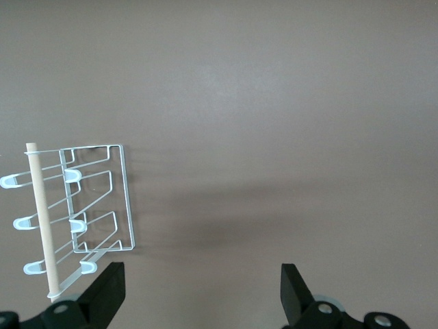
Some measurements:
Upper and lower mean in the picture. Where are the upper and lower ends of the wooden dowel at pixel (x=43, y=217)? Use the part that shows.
(x=31, y=143) and (x=55, y=293)
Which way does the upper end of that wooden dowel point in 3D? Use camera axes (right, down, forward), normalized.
[-0.06, -0.99, -0.13]
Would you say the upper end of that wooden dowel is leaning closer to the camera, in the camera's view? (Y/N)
Y
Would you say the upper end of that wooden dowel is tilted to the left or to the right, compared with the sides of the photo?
Left
